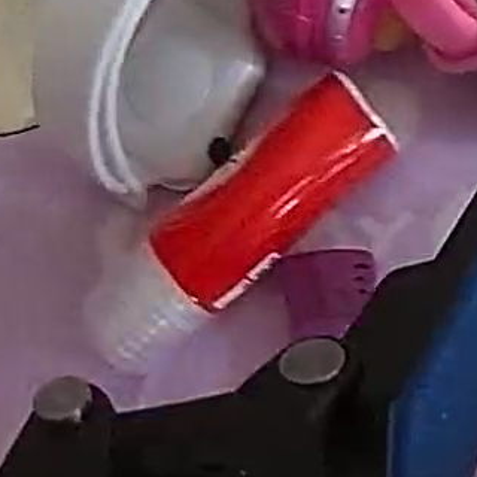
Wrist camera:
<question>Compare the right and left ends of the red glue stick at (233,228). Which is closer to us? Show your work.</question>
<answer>Ends: right (373,109); left (99,348)
Axis, left to right (right, down, forward): x=0.76, y=-0.63, z=-0.15
Result: the right end</answer>
